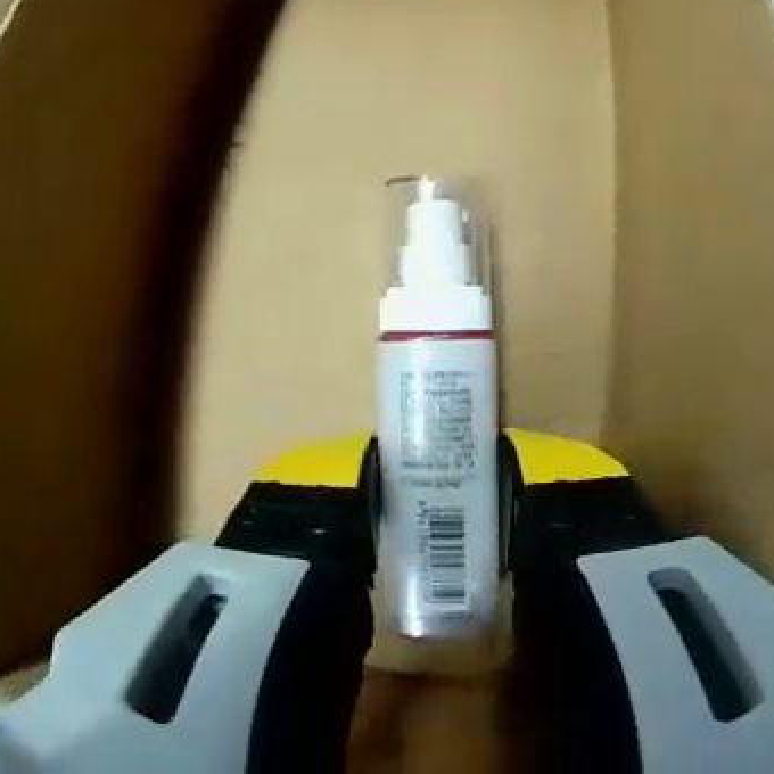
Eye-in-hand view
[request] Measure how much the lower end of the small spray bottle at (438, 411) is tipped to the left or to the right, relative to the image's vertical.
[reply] 0°
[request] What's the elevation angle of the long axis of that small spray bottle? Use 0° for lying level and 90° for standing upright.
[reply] 9°
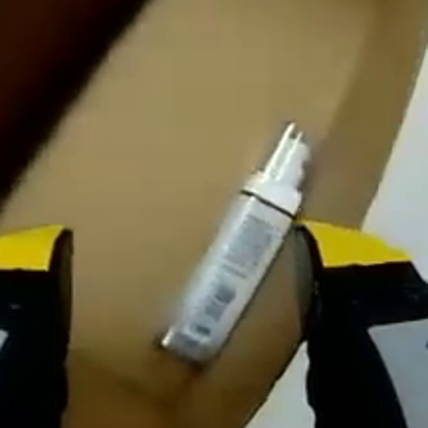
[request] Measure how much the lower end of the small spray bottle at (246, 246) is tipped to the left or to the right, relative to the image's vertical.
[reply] left by 28°
